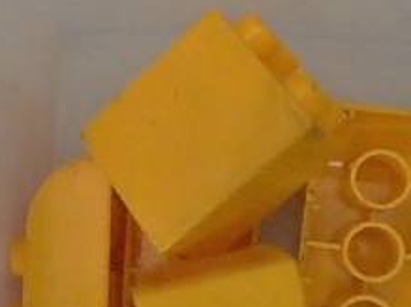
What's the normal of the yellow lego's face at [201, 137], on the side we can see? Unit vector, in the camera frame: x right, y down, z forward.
x=-0.18, y=-0.11, z=-0.98
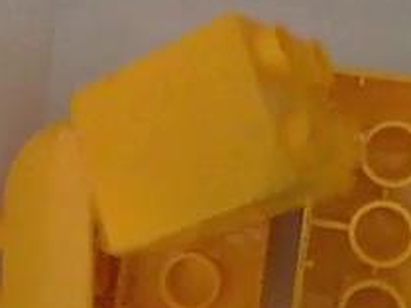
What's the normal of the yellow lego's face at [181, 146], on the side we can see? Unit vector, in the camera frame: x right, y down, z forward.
x=-0.34, y=-0.01, z=-0.94
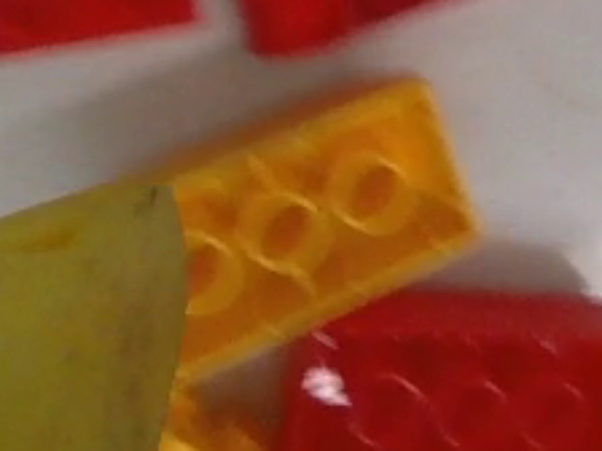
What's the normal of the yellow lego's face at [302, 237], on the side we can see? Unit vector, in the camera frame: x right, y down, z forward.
x=0.11, y=0.25, z=-0.96
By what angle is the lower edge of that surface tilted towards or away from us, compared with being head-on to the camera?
15 deg away from us.
